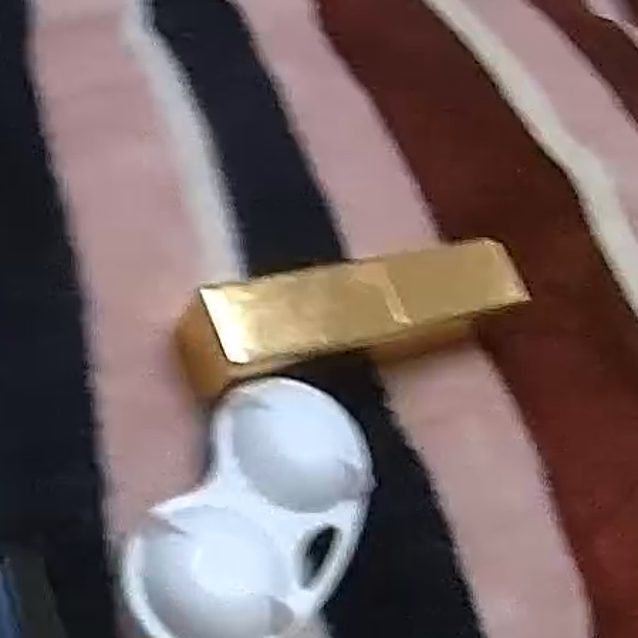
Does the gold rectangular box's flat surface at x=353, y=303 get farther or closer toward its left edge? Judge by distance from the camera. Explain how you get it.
Normal (right, down, forward): x=0.46, y=-0.49, z=-0.74
Result: Closer.
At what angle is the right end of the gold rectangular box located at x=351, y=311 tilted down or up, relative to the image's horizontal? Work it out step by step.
Ends: right x=525, y=275; left x=176, y=347
Result: Up by 12°.
